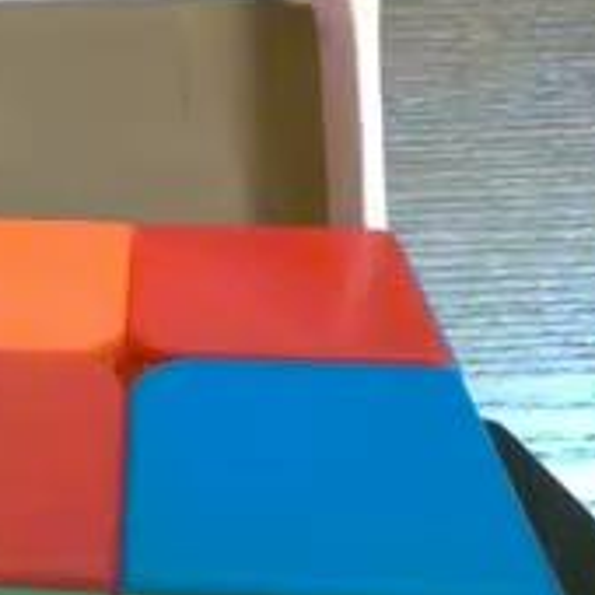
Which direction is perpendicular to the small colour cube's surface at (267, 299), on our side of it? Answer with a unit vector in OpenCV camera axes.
[0.12, -0.84, -0.53]

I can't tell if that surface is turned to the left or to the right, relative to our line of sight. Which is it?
Right.

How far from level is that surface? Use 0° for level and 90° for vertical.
70 deg.

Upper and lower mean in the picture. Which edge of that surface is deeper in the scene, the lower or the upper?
Upper.

